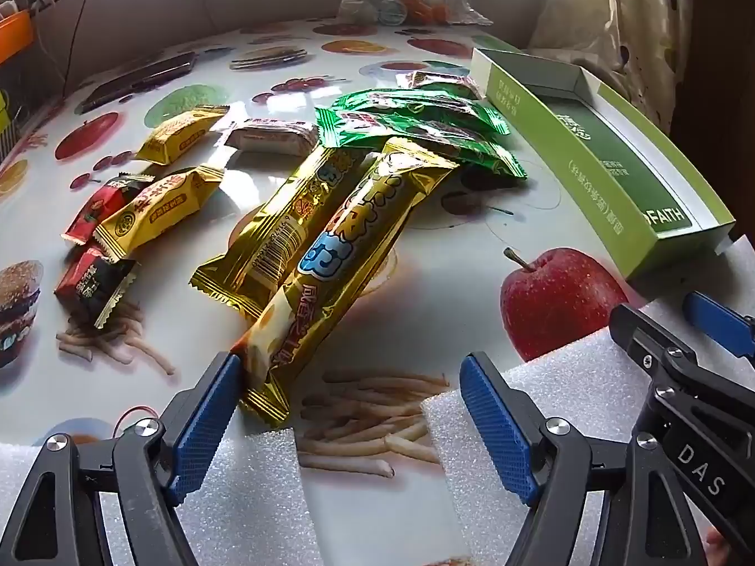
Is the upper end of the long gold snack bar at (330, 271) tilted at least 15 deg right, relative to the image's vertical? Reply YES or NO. YES
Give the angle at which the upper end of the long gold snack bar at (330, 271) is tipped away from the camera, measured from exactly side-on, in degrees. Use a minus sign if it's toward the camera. 6
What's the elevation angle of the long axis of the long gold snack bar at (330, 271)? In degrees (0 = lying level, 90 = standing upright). 22 deg
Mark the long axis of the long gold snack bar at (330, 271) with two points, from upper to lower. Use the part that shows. (425, 141) and (237, 401)
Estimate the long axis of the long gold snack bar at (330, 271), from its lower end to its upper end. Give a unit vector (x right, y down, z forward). x=0.57, y=-0.81, z=0.14
